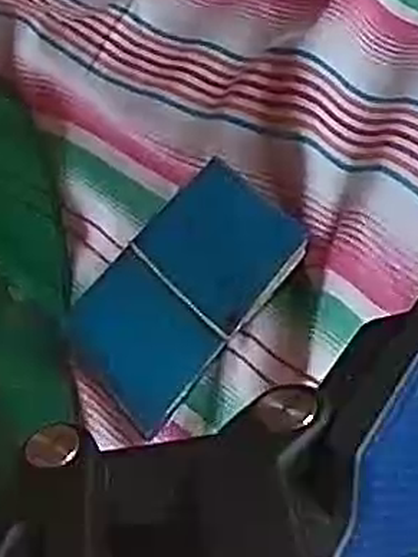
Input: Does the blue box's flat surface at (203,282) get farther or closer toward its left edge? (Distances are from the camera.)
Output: Farther
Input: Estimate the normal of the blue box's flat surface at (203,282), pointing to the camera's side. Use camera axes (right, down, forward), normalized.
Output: (-0.48, -0.44, -0.76)
